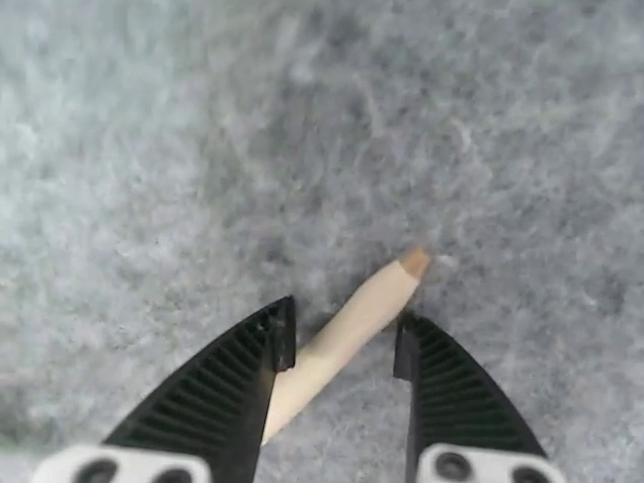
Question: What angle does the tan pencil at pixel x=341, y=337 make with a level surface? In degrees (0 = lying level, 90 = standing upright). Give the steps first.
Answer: Ends: upper x=421, y=249; lower x=254, y=434
Axis, lower to upper (right, down, forward): x=0.63, y=-0.75, z=-0.21
Up: x=-0.08, y=0.40, z=-0.91
Result: 9°.

